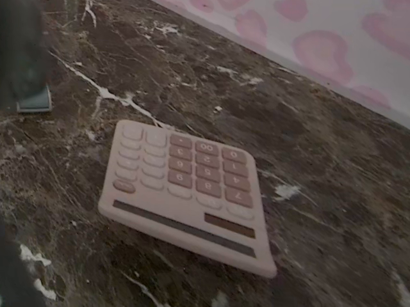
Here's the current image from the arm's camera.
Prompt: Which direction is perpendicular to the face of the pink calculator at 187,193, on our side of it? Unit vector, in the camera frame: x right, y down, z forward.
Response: (0.16, -0.79, -0.59)

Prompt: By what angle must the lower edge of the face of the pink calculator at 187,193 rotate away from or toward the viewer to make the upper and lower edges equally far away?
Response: Turn it away from the viewer by 49°.

